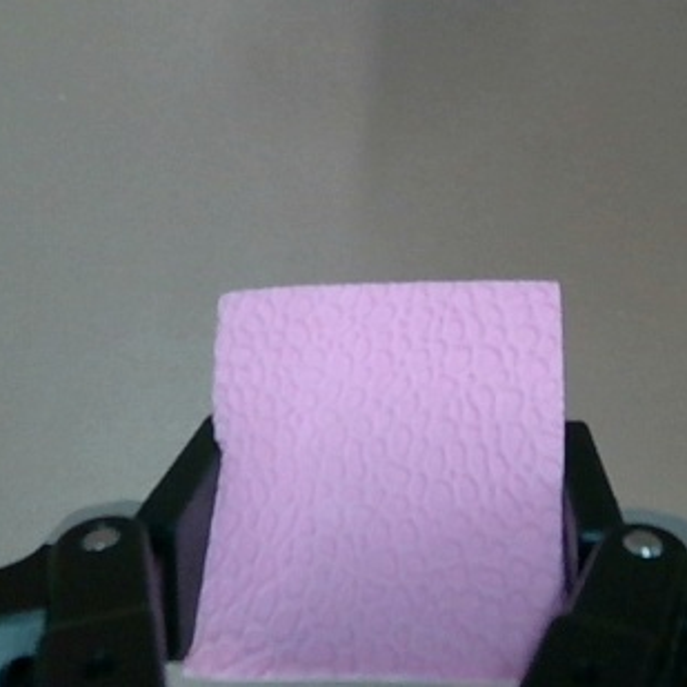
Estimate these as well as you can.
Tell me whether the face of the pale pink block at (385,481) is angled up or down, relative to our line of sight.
up
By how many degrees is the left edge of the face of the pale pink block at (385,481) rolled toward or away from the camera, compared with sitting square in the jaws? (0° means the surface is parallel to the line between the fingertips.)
away by 5 degrees
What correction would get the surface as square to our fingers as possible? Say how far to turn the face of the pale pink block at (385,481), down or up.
turn it down by 35 degrees
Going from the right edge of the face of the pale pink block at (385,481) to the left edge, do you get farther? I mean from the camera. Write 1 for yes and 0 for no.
1
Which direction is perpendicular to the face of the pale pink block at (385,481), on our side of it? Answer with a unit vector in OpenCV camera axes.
x=-0.21, y=-0.31, z=-0.93
